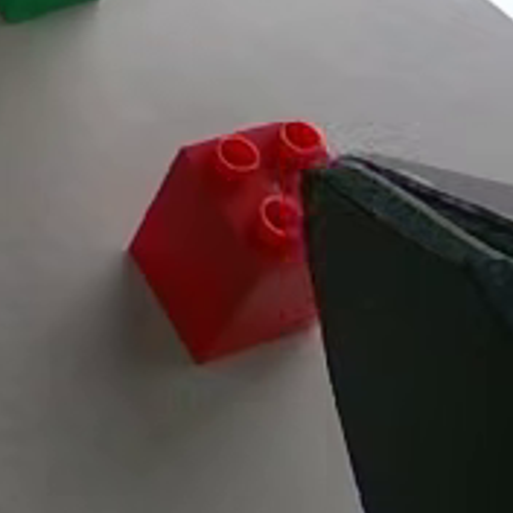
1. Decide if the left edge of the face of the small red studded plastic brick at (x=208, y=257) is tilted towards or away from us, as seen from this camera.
away
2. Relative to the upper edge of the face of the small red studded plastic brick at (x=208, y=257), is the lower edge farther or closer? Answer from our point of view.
farther
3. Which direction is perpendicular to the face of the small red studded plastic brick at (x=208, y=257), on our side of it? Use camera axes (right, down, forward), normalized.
[-0.74, 0.21, -0.64]
